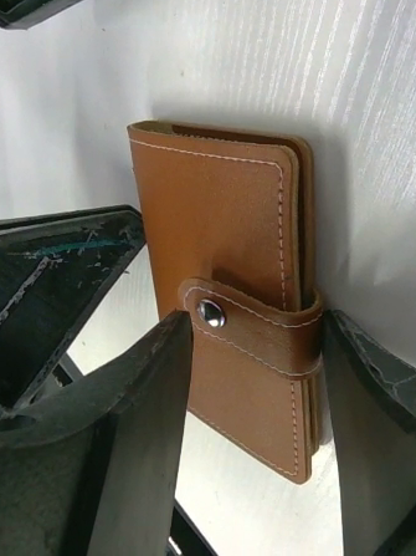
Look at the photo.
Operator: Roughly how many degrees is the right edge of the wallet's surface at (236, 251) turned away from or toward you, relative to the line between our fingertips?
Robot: 43° toward
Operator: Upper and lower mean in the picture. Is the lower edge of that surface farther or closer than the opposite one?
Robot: Farther
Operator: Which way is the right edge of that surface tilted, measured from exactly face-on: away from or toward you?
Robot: Toward
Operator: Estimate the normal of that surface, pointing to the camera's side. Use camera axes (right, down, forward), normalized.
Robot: x=-0.74, y=0.38, z=-0.56
